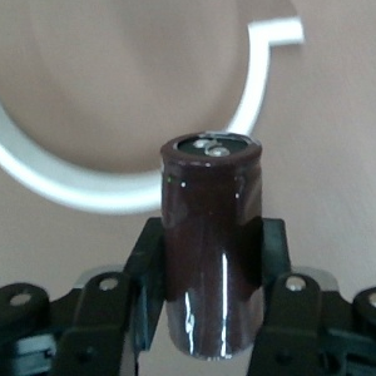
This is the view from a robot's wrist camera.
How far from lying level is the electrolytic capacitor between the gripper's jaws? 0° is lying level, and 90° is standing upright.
2 degrees
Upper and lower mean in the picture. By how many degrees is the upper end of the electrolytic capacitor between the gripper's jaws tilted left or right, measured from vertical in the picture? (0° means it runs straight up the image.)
left by 2 degrees
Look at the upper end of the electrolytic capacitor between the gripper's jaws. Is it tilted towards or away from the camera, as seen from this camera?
towards
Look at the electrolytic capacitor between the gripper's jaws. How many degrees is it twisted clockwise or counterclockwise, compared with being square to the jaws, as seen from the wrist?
0 degrees
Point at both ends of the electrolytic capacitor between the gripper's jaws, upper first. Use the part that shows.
(210, 133) and (217, 359)
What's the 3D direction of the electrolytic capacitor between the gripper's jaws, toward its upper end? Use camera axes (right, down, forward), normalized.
[-0.05, -0.93, -0.36]
